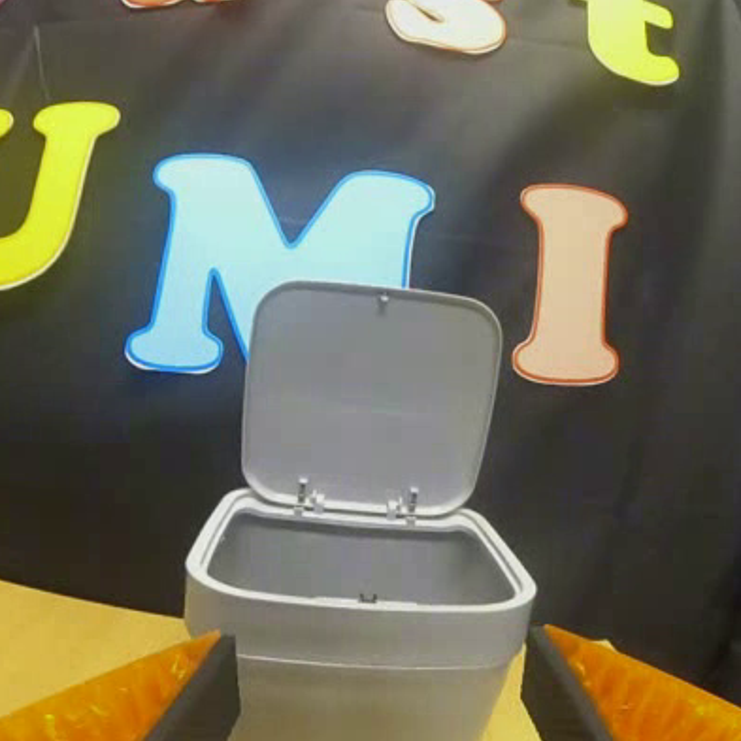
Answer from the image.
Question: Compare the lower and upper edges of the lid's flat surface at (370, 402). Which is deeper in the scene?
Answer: Lower.

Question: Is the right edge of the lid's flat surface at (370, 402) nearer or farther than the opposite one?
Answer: Farther.

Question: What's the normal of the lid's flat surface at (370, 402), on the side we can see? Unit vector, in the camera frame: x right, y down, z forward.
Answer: x=0.17, y=0.20, z=-0.97

